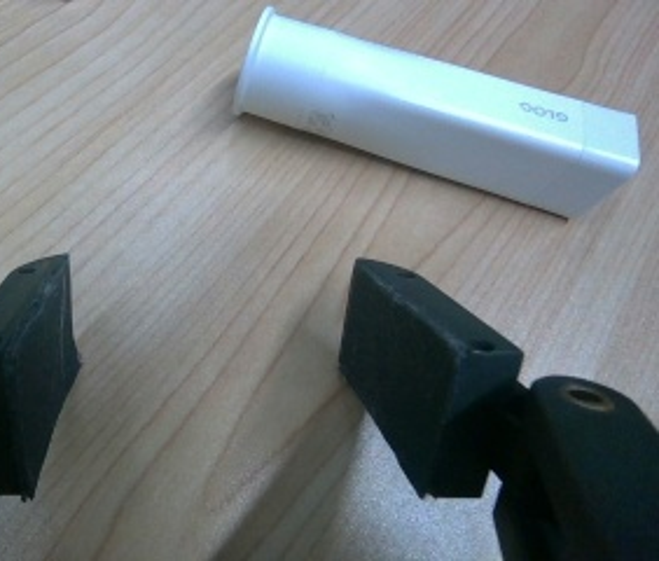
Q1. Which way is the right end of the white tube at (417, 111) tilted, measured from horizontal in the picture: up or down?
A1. down

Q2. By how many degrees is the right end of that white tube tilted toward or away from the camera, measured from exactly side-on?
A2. away by 12 degrees

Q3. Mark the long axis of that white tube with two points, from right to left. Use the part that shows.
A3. (630, 178) and (246, 56)

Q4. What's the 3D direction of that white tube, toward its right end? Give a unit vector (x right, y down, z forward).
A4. [0.92, 0.35, 0.17]

